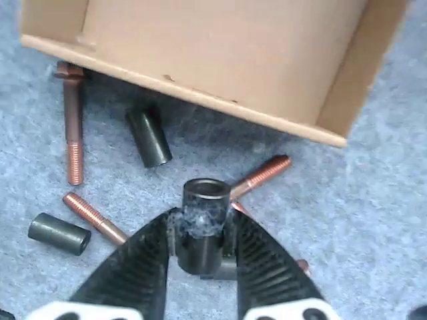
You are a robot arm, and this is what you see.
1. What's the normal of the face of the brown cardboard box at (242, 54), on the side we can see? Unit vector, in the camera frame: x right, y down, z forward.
(-0.03, 0.25, -0.97)
